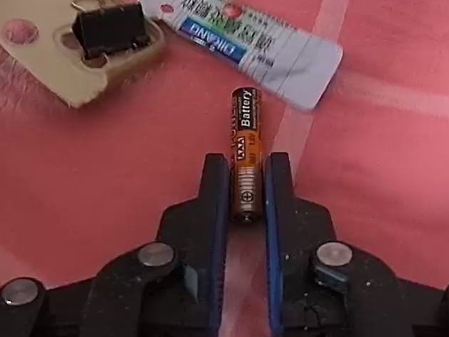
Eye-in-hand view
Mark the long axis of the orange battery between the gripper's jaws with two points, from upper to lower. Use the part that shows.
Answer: column 246, row 87 and column 248, row 222
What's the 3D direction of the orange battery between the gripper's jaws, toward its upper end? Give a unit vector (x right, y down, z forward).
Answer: [0.02, -0.87, 0.49]
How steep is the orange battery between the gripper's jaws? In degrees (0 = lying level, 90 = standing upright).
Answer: 3 degrees.
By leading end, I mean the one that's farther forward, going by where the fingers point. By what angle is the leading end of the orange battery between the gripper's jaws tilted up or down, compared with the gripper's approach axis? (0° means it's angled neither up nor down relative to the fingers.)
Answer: 32 degrees up.
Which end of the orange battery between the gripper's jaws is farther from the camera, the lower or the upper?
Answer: The upper end.
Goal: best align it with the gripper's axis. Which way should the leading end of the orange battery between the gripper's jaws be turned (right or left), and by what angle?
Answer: 0 degrees.
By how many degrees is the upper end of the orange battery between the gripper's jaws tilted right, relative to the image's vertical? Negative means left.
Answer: -1
